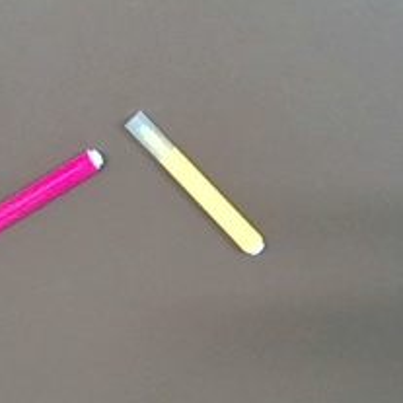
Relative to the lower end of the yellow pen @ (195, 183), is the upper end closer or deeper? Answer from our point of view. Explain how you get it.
Ends: upper (132, 116); lower (260, 251)
Axis, lower to upper (right, down, forward): x=-0.66, y=-0.71, z=-0.24
Result: Closer.
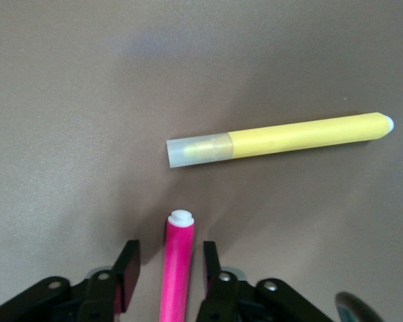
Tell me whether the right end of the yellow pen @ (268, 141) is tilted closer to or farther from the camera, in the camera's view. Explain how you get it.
Ends: right (393, 123); left (168, 155)
Axis, left to right (right, down, forward): x=0.98, y=-0.14, z=0.13
Result: Farther.
